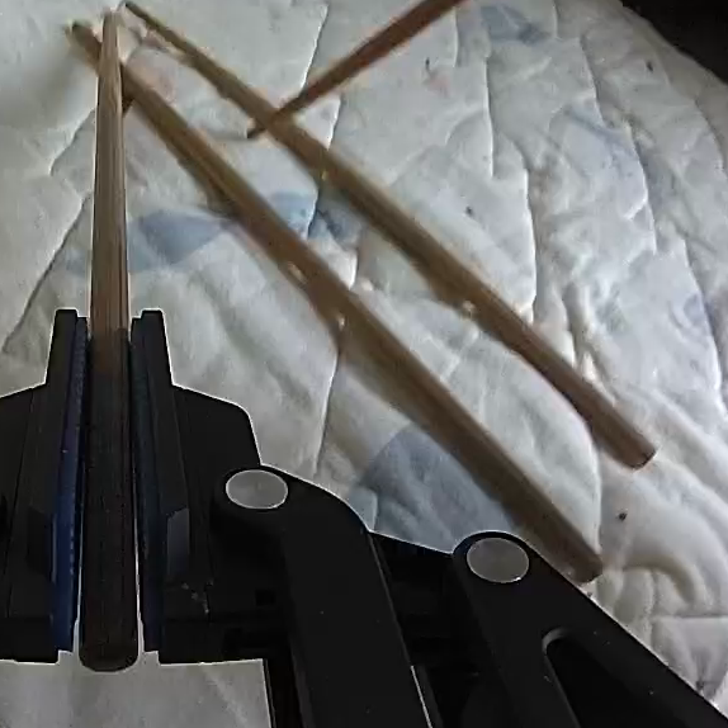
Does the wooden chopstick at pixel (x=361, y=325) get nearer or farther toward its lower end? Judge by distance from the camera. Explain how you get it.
Ends: lower (x=593, y=577); upper (x=119, y=72)
Axis, upper to lower (right, down, forward): [0.66, 0.71, -0.24]
Result: nearer
